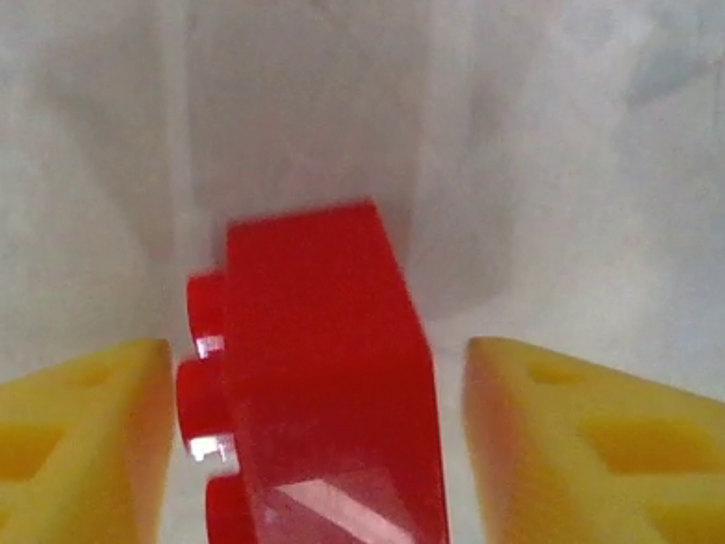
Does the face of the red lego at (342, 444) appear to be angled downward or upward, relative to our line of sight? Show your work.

Normal (right, down, forward): [0.13, 0.49, -0.86]
Result: Down.

